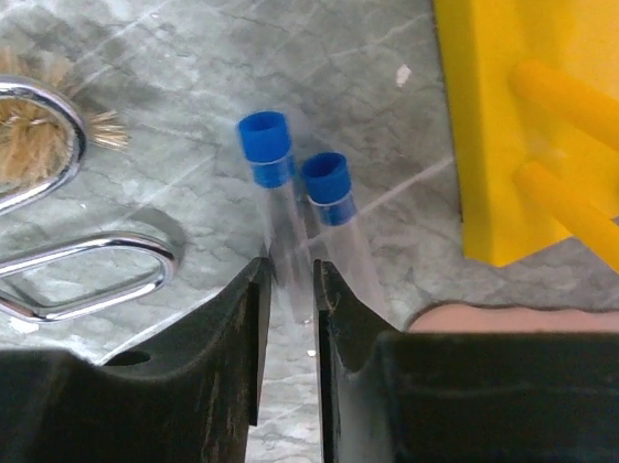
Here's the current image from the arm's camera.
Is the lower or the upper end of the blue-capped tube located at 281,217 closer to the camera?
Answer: the upper end
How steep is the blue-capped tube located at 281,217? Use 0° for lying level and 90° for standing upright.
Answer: 3 deg
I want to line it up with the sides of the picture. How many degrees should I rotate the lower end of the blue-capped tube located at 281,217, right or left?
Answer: turn it 11 deg left
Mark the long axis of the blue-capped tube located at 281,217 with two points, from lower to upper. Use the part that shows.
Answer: 302,323 and 261,112
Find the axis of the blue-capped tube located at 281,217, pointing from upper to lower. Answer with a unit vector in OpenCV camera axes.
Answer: x=0.11, y=0.75, z=0.66
